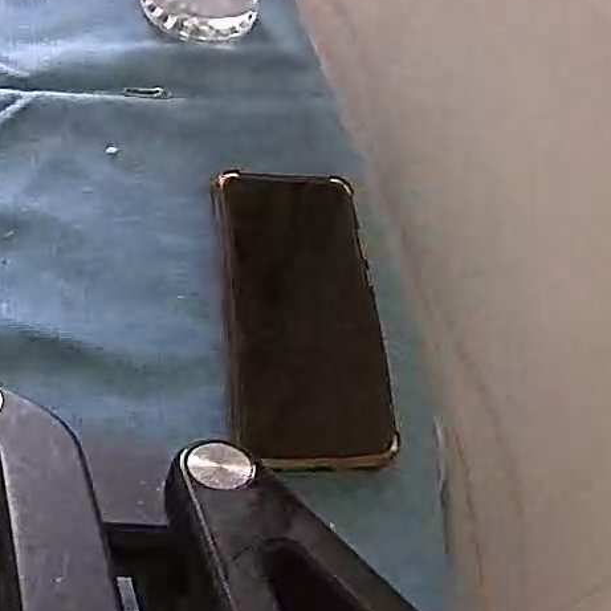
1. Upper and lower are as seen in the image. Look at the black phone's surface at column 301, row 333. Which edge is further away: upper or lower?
Upper
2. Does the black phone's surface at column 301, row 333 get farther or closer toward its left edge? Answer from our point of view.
Closer
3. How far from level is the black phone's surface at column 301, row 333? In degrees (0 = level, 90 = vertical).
4°
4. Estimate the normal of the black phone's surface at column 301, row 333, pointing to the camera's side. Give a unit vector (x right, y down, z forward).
[0.32, -0.55, -0.77]
